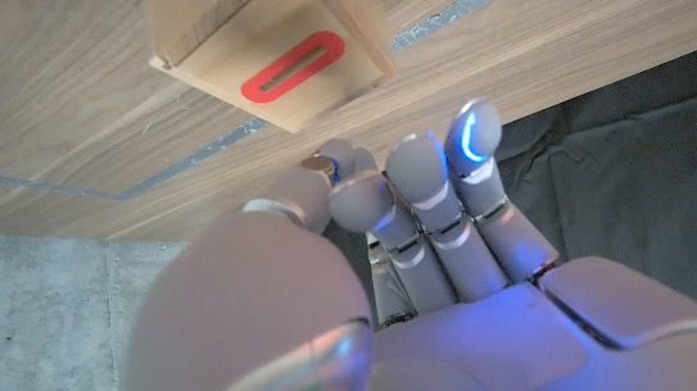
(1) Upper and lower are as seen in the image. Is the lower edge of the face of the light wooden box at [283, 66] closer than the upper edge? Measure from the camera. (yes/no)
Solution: no
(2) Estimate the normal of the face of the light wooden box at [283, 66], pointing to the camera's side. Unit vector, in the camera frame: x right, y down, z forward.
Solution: (0.18, 0.94, -0.30)
